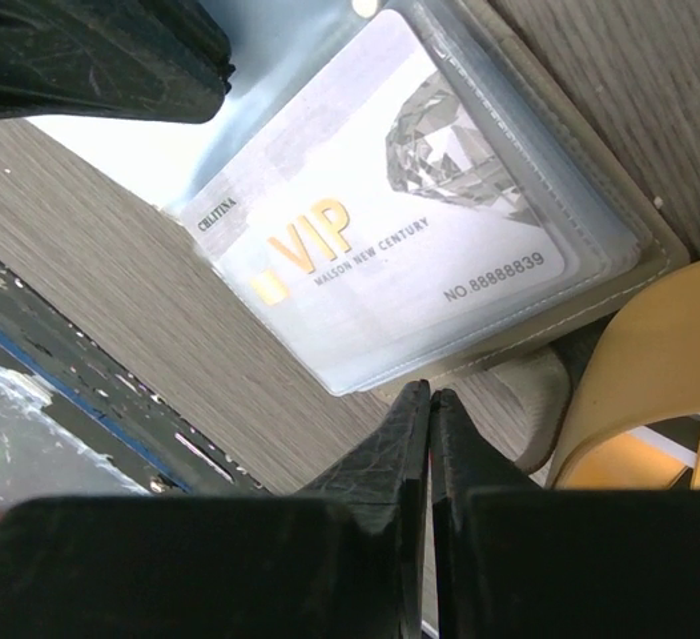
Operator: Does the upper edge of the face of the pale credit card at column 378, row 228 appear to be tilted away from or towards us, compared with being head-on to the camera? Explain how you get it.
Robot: Normal (right, down, forward): [-0.47, 0.61, -0.64]
Result: towards us
